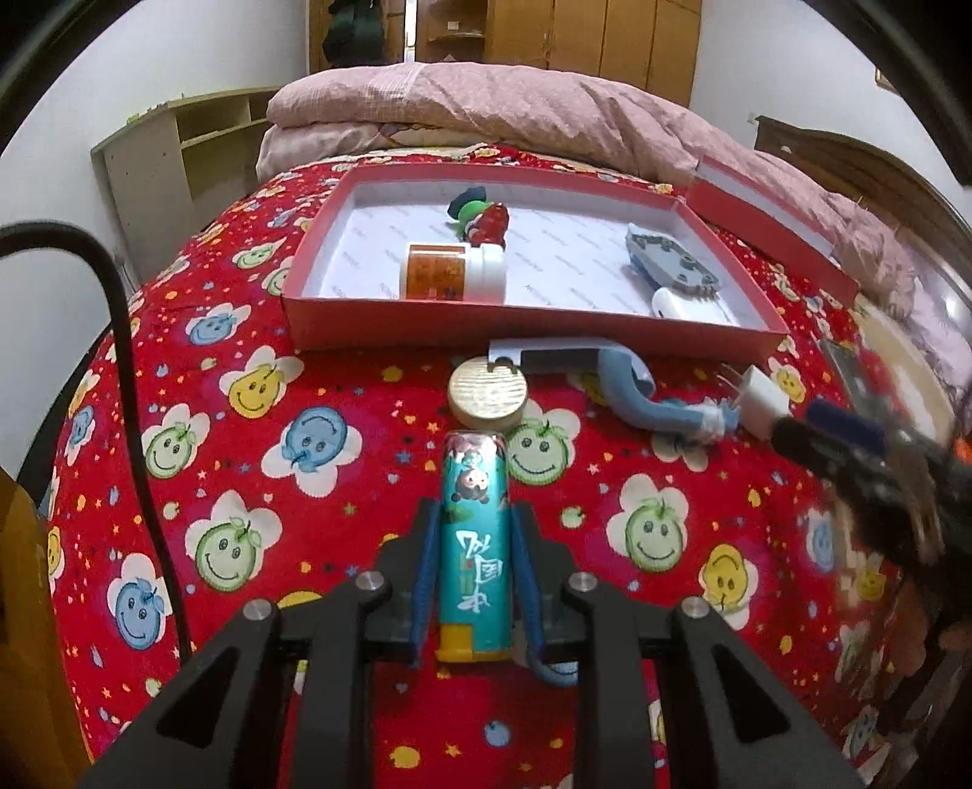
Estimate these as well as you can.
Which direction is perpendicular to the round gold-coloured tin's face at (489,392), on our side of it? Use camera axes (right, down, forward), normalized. x=0.06, y=-0.55, z=-0.83
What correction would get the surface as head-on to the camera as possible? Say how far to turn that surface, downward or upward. Turn it 34° down.
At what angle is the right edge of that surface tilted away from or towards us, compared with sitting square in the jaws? 1° away.
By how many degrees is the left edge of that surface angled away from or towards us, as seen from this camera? 5° towards.
